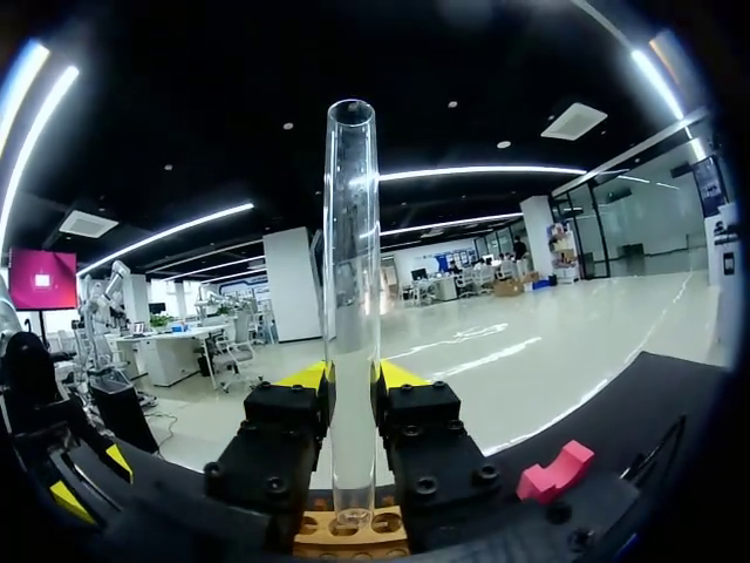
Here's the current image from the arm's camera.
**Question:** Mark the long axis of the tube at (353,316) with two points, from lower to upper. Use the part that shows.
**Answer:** (357,527) and (353,100)

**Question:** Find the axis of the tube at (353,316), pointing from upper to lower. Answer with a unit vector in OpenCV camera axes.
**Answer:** x=0.01, y=1.00, z=-0.08

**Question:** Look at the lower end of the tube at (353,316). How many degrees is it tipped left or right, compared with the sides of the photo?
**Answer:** Right by 1 deg.

